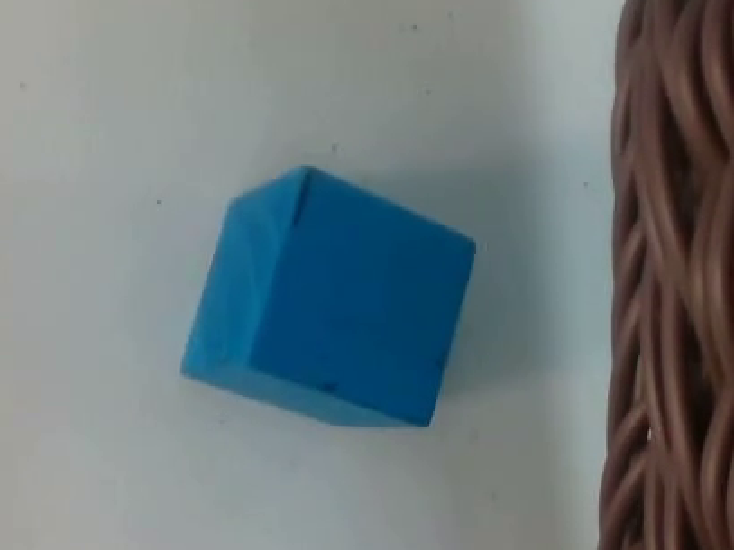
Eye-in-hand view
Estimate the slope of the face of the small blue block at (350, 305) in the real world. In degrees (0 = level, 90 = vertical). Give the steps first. Normal (right, down, forward): [0.47, -0.10, -0.88]
Up: [0.46, -0.12, -0.88]
Result: 2 degrees.
